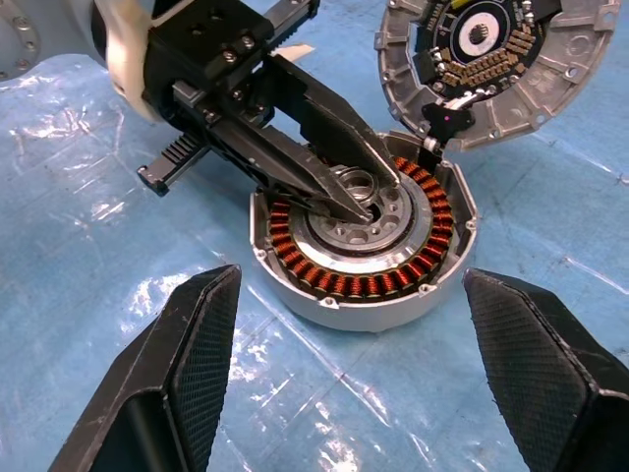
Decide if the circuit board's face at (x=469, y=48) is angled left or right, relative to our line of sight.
Left.
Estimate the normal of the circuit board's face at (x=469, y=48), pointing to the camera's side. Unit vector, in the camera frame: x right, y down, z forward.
(-0.68, 0.20, -0.71)
